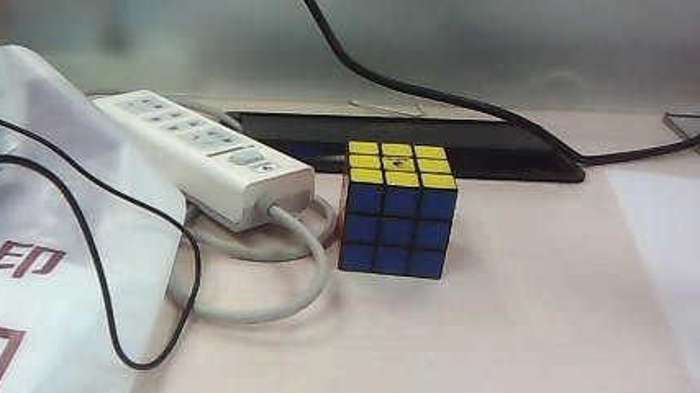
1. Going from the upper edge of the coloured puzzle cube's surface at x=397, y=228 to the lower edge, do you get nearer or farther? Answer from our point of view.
Farther.
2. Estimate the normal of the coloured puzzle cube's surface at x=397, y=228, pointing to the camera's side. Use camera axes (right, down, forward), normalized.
(0.04, 0.47, -0.88)
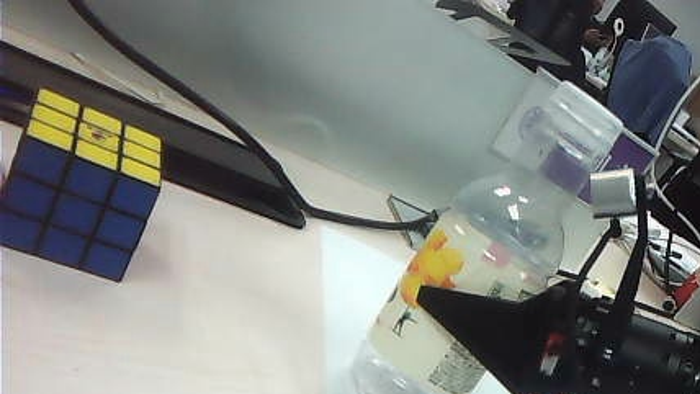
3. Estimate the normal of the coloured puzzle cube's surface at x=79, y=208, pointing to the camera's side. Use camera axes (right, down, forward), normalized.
(0.16, 0.46, -0.87)
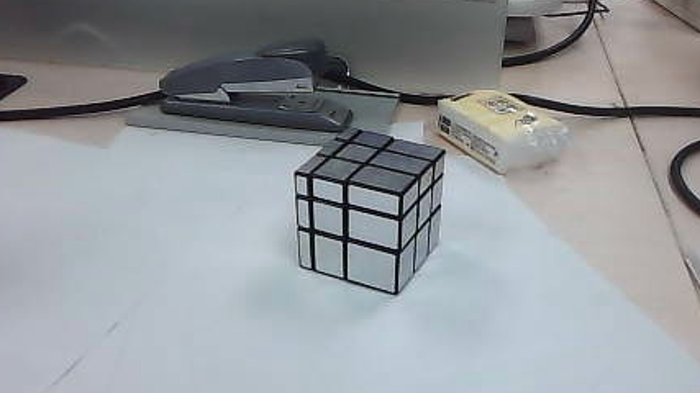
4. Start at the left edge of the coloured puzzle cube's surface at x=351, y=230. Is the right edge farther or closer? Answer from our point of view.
Closer.
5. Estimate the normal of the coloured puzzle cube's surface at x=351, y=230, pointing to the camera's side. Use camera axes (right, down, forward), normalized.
(-0.45, 0.45, -0.77)
